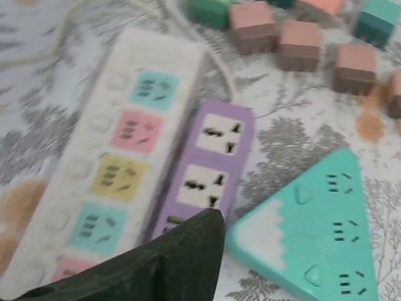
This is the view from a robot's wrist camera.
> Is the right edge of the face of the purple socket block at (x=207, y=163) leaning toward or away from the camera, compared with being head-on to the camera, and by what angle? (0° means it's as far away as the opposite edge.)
toward by 6°
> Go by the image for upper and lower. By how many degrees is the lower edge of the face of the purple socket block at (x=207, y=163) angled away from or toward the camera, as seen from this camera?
toward by 21°
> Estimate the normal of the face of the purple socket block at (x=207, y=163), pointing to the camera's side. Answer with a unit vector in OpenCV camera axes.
x=-0.11, y=-0.39, z=-0.92
